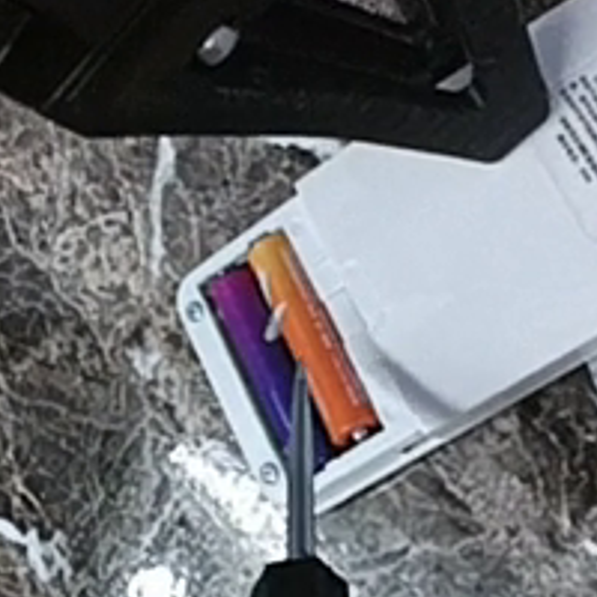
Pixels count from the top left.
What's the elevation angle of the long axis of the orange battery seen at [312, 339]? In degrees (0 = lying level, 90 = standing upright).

3°

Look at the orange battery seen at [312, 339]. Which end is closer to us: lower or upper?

The lower end

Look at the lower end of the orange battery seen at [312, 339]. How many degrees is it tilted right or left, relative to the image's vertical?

Right by 25°

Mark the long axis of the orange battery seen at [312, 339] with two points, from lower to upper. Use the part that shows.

[359, 441] and [265, 237]

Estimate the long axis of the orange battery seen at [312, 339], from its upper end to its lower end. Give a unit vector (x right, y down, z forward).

x=0.39, y=0.83, z=-0.40

